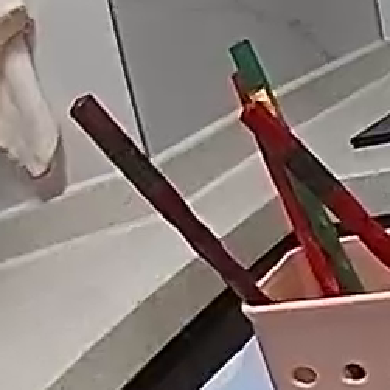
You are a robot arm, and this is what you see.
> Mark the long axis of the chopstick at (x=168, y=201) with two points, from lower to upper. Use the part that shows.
(x=262, y=305) and (x=76, y=98)
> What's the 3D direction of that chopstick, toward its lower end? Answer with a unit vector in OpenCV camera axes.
x=0.64, y=0.71, z=0.29
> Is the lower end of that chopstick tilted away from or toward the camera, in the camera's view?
Away
